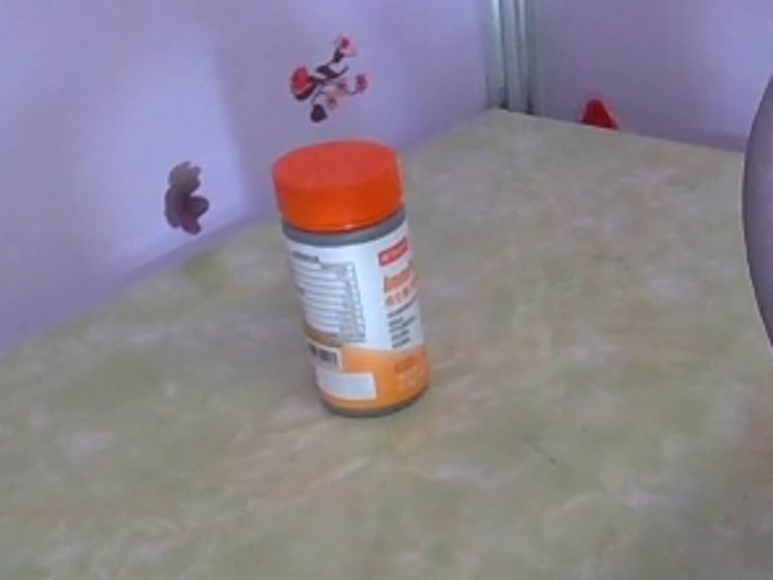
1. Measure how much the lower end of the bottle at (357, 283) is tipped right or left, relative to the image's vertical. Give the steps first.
Ends: lower (383, 413); upper (329, 142)
Result: 11 degrees right
